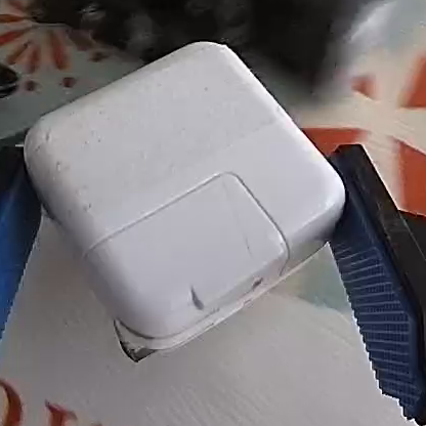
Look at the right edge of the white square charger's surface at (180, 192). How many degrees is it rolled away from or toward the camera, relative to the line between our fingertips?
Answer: 2° away
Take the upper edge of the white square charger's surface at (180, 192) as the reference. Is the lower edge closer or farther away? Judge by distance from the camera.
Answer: Closer
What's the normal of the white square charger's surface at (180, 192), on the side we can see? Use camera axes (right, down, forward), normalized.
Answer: [0.09, -0.34, -0.94]
